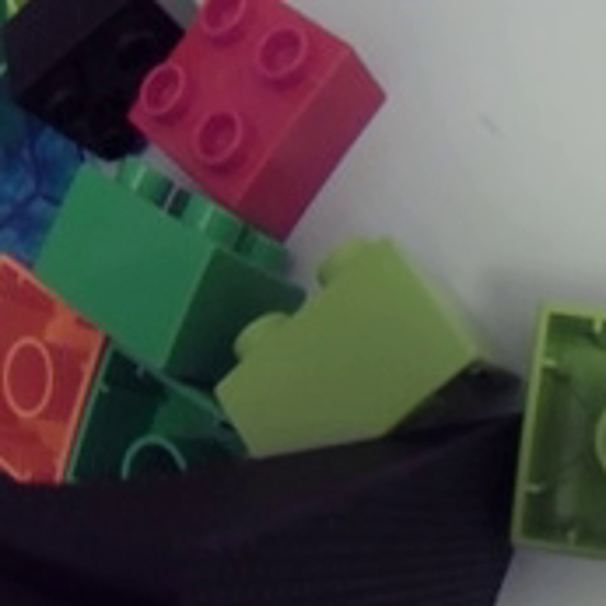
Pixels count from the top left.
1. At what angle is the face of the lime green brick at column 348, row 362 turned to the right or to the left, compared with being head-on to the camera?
22° left
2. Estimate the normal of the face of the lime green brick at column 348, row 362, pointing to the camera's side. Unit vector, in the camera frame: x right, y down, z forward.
x=-0.42, y=-0.16, z=-0.90
